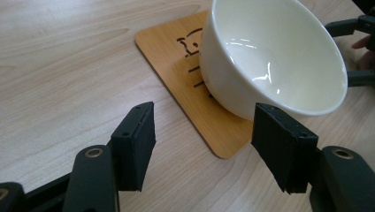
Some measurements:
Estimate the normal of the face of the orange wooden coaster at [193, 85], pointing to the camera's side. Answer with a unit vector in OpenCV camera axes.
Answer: x=0.34, y=-0.38, z=-0.86
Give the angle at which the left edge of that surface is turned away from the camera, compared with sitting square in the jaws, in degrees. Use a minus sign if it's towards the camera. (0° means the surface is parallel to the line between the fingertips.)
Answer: -20
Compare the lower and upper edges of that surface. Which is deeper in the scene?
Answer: Upper
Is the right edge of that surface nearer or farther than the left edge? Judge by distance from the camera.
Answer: Farther
